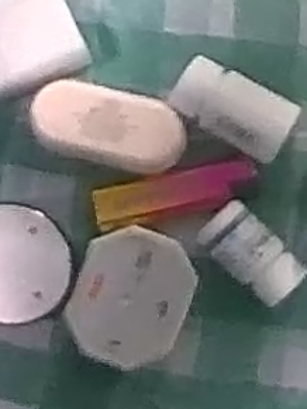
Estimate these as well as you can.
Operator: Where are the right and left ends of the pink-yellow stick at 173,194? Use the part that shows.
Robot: 258,172 and 88,214
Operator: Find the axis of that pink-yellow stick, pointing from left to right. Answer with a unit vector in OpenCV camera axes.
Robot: [0.97, -0.24, 0.00]
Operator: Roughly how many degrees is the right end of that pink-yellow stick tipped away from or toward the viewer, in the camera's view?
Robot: Away from the viewer by 1°
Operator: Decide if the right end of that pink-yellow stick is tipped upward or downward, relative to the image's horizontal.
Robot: Upward
